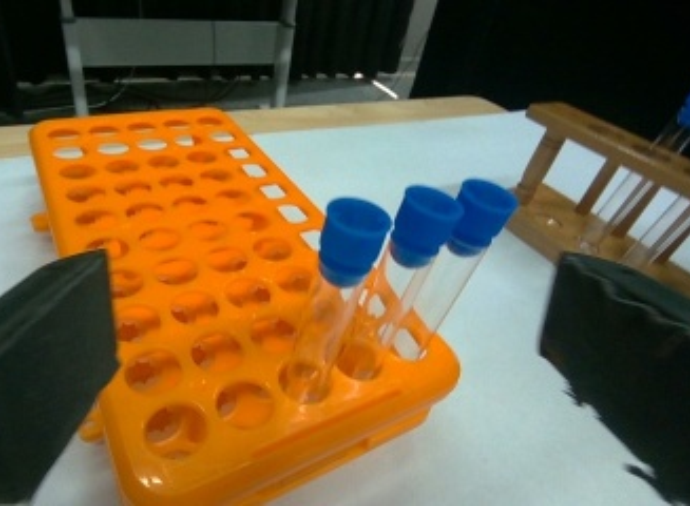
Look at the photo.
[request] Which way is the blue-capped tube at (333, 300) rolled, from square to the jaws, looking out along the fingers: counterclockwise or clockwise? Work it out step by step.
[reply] Ends: lower (296, 400); upper (368, 202)
Axis, upper to lower (right, down, forward): [-0.25, 0.72, 0.65]
Fingers: [-0.12, -0.30, 0.95]
Result: clockwise
